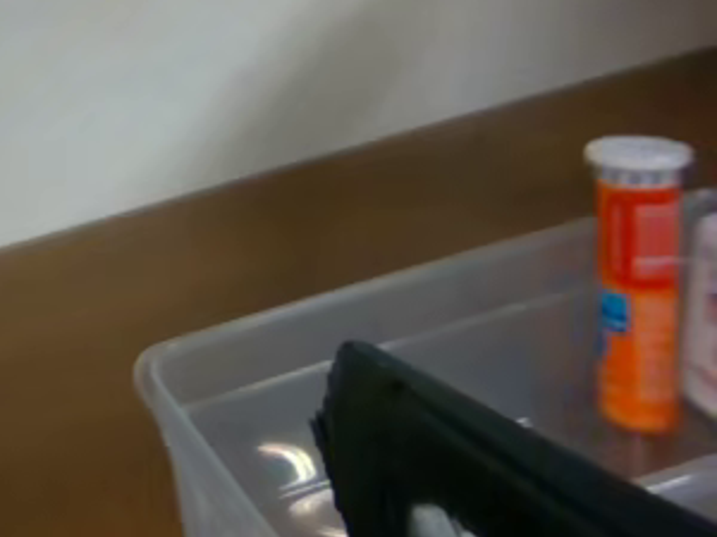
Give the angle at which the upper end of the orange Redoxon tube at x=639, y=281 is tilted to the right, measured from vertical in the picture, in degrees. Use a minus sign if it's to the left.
1
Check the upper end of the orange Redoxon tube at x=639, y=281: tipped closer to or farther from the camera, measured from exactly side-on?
Closer.
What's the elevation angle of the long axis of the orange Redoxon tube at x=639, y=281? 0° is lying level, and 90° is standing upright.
85 deg.
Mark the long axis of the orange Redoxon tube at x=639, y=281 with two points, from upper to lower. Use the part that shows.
x=642, y=137 and x=637, y=431
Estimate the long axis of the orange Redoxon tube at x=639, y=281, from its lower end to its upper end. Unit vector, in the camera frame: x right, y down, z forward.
[-0.01, -0.91, -0.41]
